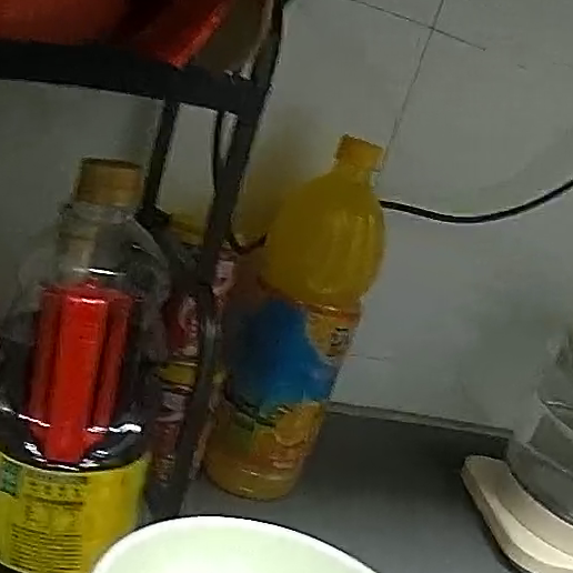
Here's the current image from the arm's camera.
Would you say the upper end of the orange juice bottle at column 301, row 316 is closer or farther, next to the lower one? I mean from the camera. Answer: closer
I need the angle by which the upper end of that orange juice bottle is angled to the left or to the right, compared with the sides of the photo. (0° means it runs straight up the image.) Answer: 19° right
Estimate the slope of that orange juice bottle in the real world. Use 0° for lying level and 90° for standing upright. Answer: 84°
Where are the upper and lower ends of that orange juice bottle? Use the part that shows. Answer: column 364, row 140 and column 240, row 495
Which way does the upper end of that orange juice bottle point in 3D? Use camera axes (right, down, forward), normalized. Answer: [0.31, -0.93, -0.18]
